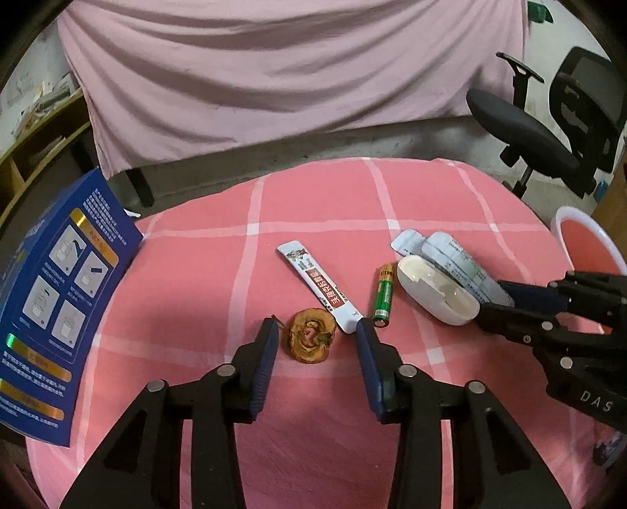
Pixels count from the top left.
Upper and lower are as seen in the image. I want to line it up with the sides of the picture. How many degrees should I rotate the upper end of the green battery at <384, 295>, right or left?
turn it left by 7 degrees
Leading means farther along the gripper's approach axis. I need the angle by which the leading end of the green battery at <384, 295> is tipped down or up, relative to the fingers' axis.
up by 33 degrees
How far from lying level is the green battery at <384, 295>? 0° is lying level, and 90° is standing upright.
3 degrees
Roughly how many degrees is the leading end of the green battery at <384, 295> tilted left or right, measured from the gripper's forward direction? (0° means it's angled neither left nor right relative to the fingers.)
right by 18 degrees
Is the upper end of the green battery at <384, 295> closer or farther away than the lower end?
farther away
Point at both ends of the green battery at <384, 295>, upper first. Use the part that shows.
<387, 263> and <380, 327>
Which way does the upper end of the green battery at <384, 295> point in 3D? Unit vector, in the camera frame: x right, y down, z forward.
[0.27, -0.69, 0.67]
